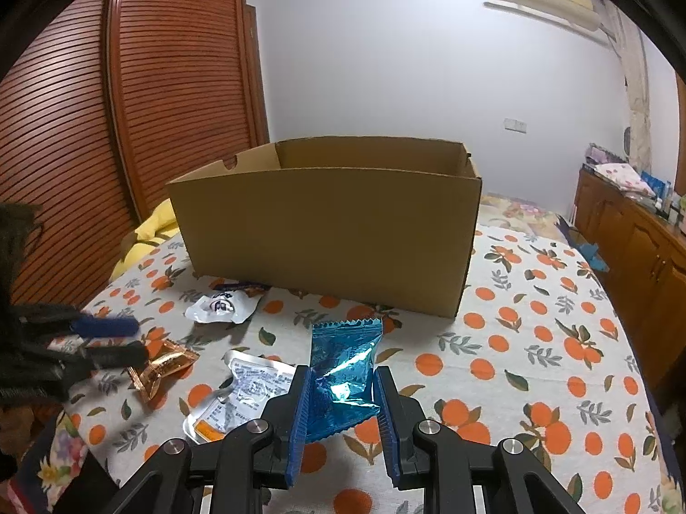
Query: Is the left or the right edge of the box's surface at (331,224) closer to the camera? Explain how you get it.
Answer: Normal (right, down, forward): [-0.33, 0.53, -0.78]
Result: the right edge
